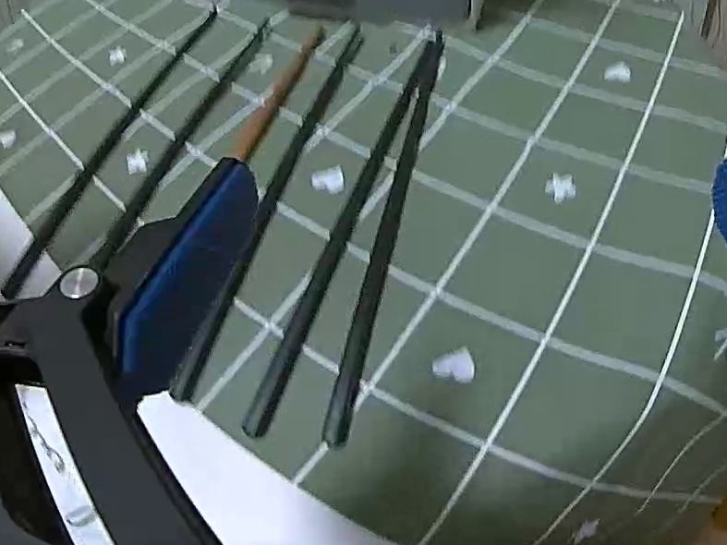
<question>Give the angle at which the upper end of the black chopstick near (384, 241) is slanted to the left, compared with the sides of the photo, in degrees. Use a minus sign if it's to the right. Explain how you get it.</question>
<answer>Ends: upper (442, 31); lower (331, 446)
Result: -15</answer>
